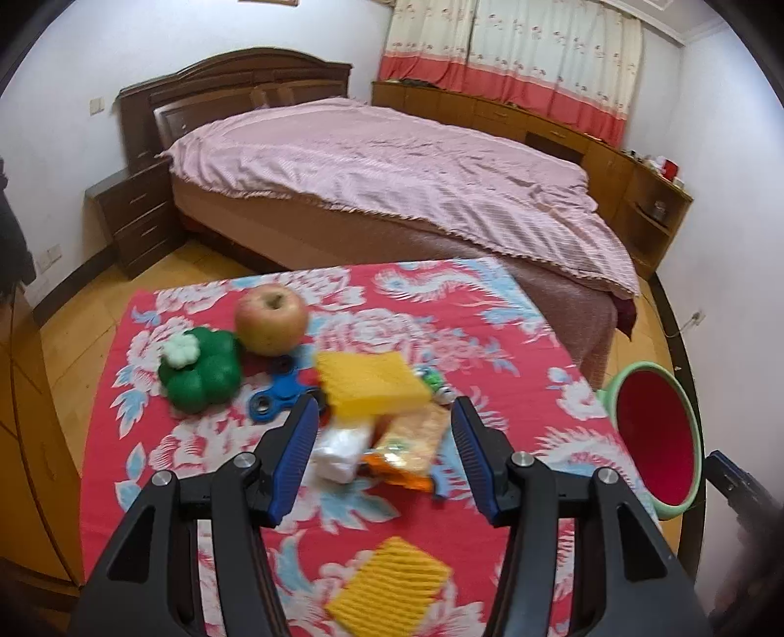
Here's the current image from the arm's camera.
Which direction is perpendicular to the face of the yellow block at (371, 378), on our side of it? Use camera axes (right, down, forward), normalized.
(0.18, -0.92, -0.35)
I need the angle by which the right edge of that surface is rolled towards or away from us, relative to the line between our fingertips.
9° away
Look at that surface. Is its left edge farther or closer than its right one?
closer
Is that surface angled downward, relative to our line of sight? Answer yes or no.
no
